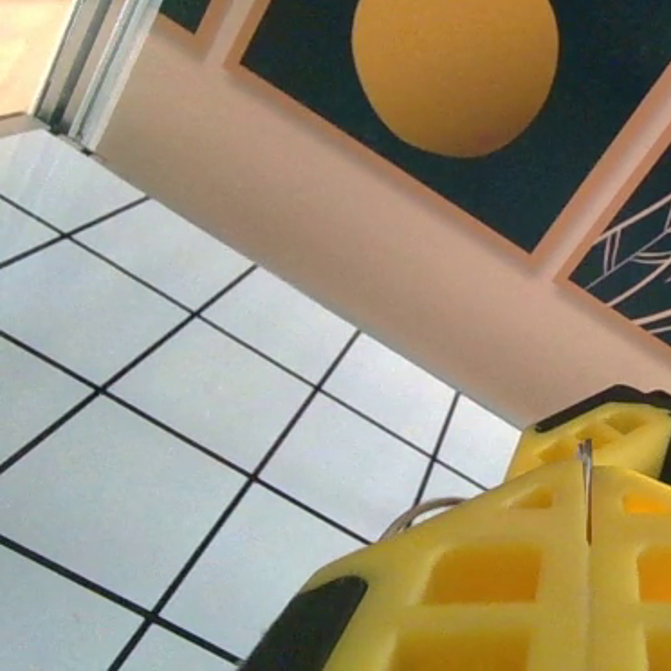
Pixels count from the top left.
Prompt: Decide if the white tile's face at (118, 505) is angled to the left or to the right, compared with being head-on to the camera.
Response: Right.

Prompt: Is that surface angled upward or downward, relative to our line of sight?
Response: Up.

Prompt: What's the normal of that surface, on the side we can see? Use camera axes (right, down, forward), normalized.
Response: x=0.43, y=-0.70, z=-0.57

